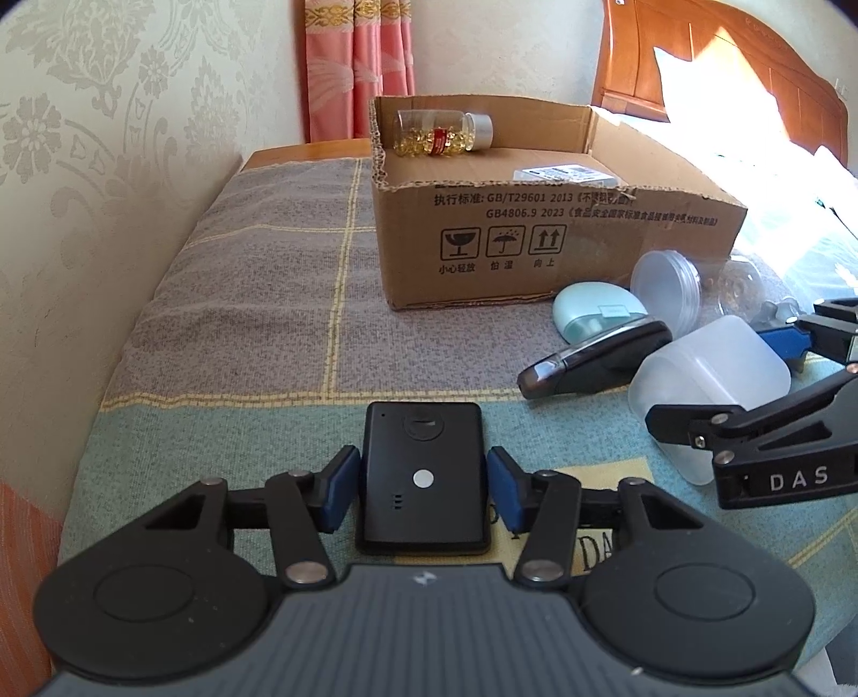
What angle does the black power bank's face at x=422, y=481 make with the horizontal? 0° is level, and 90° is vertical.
3°
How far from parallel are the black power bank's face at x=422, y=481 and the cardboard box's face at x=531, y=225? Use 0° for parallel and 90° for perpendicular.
89°
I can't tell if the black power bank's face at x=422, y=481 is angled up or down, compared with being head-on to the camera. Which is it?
Up
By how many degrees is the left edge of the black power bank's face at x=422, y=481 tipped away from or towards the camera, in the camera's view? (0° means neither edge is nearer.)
Away from the camera by 1°
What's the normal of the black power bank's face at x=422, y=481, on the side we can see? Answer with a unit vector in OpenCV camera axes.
[-0.01, -0.65, -0.76]
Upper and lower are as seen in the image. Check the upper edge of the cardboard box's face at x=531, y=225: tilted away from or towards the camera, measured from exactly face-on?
Towards the camera
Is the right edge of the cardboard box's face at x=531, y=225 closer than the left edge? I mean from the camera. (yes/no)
No
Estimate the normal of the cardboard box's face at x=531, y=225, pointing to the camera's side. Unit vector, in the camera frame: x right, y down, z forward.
[0.16, 0.73, -0.66]
